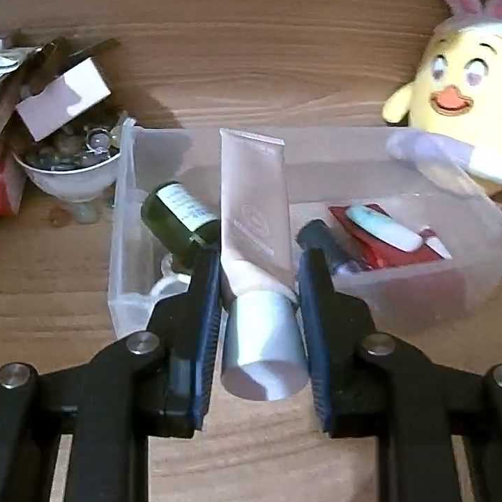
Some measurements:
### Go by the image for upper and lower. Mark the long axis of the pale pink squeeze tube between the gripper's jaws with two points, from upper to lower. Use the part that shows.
250,127 and 264,401

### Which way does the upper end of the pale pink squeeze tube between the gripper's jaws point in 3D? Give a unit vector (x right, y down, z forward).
x=-0.02, y=-0.67, z=0.75

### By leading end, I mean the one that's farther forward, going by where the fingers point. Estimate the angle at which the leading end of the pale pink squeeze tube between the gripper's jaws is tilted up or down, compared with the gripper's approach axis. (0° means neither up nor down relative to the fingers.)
14 deg up.

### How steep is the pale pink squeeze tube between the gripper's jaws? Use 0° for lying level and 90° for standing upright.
4 deg.

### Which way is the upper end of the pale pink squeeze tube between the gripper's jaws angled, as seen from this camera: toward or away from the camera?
Away from the camera.

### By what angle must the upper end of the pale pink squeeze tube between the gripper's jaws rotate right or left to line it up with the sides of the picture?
Turn it 3 deg right.

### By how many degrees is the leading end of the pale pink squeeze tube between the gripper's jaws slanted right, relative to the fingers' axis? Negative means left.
-2

